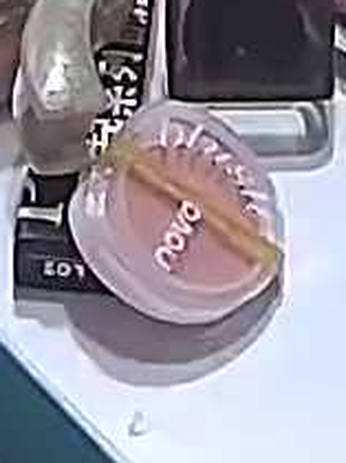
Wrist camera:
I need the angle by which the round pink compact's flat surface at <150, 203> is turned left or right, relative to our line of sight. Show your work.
Normal (right, down, forward): [0.45, -0.38, -0.81]
Result: right by 29°
